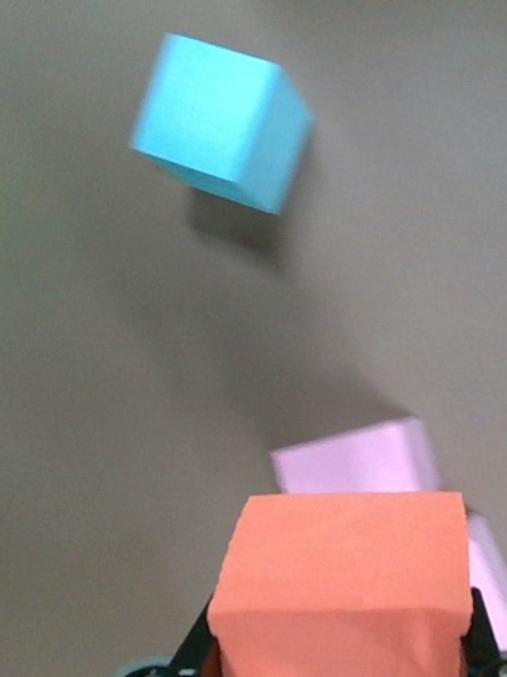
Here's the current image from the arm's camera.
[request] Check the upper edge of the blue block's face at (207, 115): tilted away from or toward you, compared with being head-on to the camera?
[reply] away from me
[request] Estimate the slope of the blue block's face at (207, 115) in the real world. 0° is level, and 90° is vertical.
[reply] 1°
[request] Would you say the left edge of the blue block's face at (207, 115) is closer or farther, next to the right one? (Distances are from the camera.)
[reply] farther
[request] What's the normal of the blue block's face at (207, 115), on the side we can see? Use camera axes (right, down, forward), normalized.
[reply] x=-0.41, y=-0.10, z=-0.91
